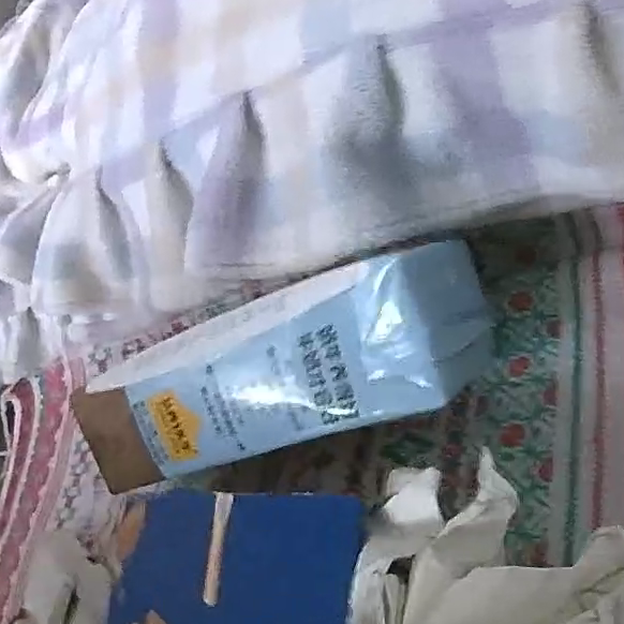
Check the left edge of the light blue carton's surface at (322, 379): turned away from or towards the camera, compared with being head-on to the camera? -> away
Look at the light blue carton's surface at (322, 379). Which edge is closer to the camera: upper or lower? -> upper
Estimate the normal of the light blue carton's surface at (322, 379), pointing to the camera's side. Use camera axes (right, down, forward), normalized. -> (-0.48, 0.09, -0.87)
